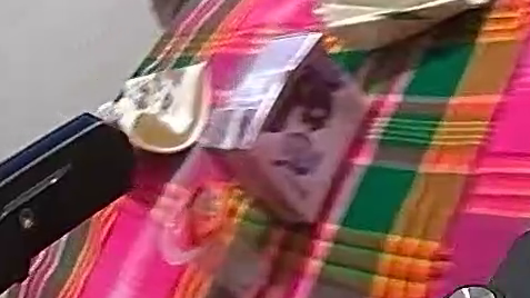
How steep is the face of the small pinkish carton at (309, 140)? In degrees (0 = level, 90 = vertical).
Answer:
88°
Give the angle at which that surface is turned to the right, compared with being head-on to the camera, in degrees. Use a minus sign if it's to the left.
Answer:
39
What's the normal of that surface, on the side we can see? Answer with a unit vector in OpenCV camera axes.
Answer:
x=0.58, y=-0.02, z=-0.82
